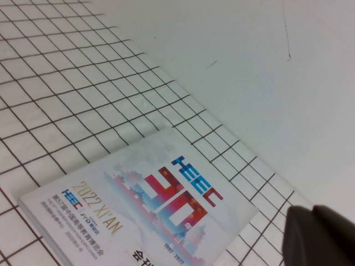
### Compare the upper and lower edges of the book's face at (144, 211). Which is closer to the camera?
lower

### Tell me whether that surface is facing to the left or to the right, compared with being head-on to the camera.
right

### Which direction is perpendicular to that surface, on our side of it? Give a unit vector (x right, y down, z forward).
x=0.46, y=-0.63, z=-0.62

